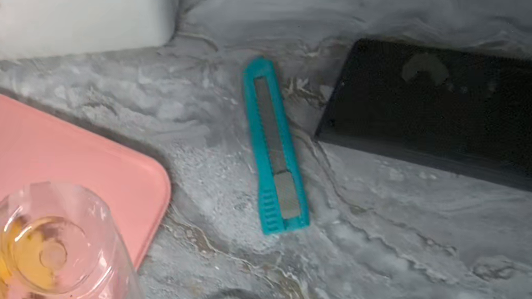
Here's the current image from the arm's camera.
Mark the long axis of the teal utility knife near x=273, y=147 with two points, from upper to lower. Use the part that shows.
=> x=255, y=58 and x=289, y=231
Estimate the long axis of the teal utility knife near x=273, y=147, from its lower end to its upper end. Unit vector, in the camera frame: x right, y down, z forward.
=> x=-0.23, y=-0.92, z=0.33
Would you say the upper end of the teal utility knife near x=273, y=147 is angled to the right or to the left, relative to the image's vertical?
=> to the left
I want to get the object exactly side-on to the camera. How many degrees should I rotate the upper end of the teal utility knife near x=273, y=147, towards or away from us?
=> turn it 20 degrees towards us
